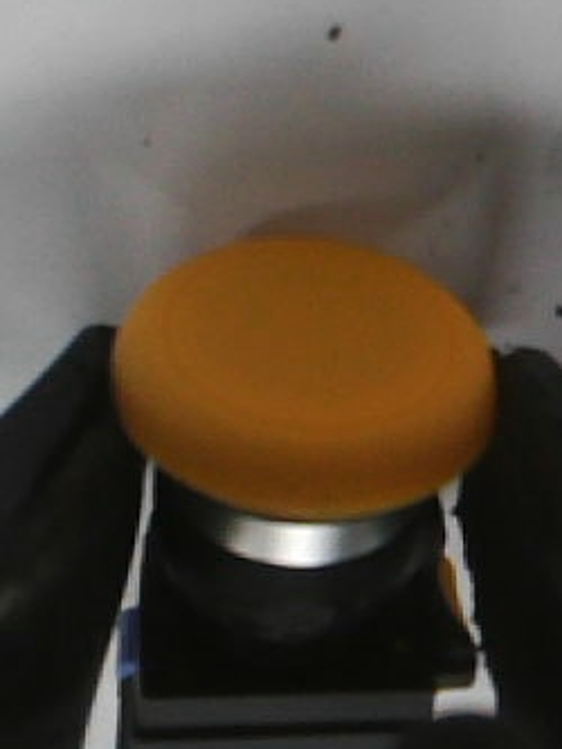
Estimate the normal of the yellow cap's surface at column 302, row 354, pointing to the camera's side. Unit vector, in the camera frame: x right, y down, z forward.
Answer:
(0.08, -0.72, -0.68)
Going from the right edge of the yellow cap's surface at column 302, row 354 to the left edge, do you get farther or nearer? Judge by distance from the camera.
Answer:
nearer
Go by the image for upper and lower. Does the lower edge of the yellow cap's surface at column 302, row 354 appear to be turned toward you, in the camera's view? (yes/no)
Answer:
yes
